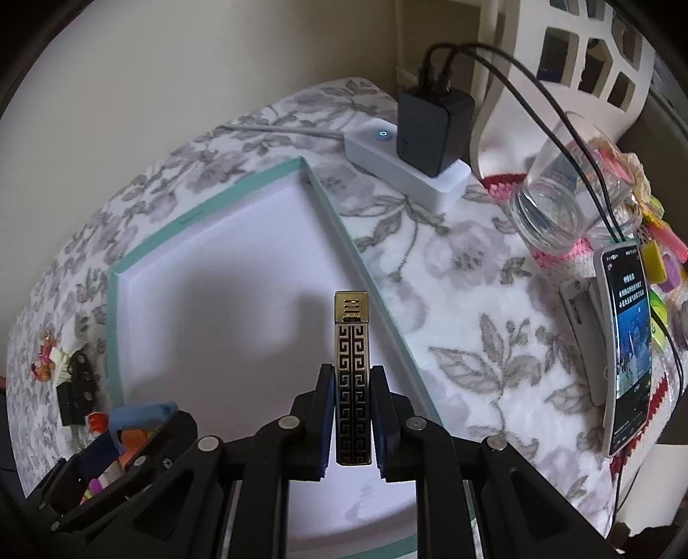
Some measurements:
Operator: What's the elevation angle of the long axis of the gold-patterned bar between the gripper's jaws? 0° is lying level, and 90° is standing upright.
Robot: 0°
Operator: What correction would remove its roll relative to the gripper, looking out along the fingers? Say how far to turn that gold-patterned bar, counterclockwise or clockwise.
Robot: turn it 2° clockwise
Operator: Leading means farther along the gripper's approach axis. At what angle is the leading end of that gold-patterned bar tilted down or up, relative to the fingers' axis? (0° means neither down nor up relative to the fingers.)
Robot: 55° up
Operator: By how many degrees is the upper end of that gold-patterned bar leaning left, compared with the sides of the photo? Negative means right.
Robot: 2
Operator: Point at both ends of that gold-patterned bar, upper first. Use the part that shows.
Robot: <350, 291> and <355, 465>
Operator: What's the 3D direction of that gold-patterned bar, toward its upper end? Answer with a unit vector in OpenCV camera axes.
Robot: [-0.02, -0.90, 0.43]
